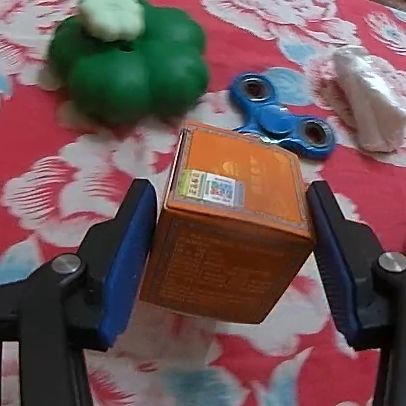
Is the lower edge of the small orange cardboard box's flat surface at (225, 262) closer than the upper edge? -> No
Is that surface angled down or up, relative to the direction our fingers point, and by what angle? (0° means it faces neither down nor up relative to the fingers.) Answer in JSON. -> {"direction": "down", "degrees": 8}
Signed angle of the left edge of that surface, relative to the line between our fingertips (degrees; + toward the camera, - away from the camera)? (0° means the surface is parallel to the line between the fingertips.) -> 0
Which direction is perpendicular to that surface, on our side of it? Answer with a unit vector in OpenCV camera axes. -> (-0.06, 0.64, -0.76)
